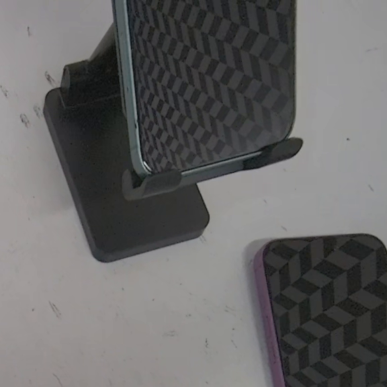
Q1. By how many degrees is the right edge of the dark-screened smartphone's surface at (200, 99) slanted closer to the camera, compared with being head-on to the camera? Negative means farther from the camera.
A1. -28

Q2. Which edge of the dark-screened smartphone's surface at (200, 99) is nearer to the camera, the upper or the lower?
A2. The lower edge

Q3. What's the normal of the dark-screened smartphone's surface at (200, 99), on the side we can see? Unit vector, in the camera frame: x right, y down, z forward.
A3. [0.47, -0.09, -0.88]

